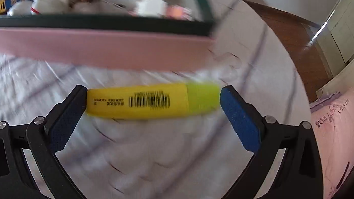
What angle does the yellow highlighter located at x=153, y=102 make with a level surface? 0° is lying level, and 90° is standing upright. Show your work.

Ends: right x=221, y=96; left x=86, y=101
Axis, left to right (right, down, forward): x=0.98, y=-0.06, z=0.21
Up: x=0.20, y=-0.31, z=-0.93
Result: 1 degree.

